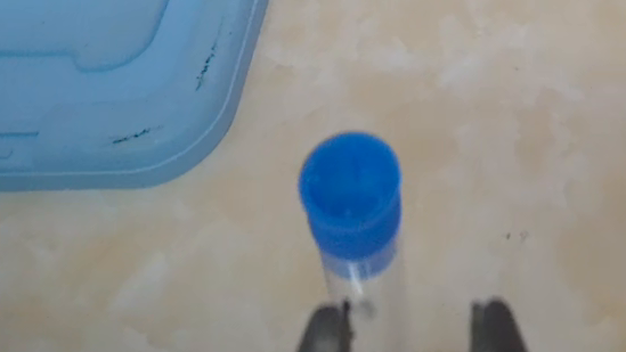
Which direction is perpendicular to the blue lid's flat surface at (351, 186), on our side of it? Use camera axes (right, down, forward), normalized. [-0.18, -0.35, -0.92]
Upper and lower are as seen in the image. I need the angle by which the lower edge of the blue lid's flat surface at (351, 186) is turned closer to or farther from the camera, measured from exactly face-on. closer to the camera by 20°
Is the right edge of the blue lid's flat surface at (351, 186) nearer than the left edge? yes
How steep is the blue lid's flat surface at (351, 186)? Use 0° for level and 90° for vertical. 12°
